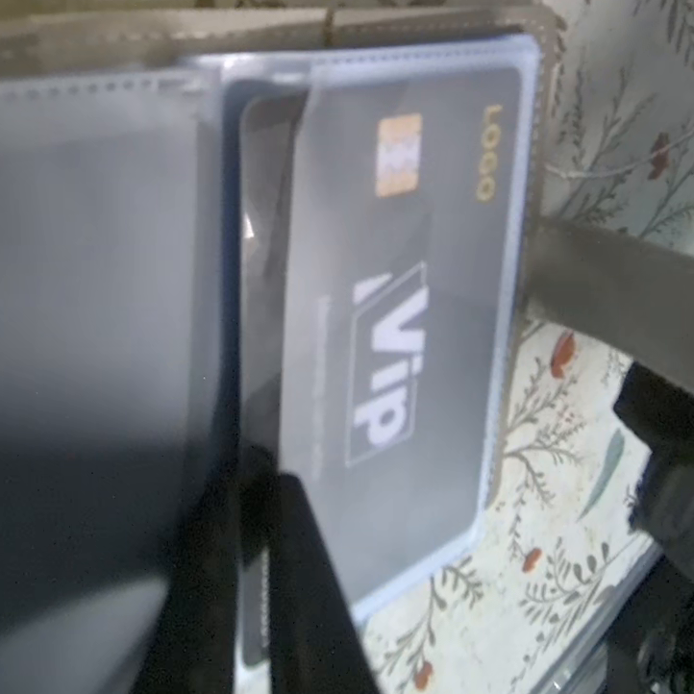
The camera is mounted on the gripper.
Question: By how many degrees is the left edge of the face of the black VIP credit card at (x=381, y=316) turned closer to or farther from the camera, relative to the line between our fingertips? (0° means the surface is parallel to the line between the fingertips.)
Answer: closer by 33°

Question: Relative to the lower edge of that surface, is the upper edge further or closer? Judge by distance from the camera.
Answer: closer

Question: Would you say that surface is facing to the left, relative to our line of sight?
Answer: no

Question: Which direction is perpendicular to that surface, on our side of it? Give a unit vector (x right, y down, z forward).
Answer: (0.66, 0.40, -0.63)

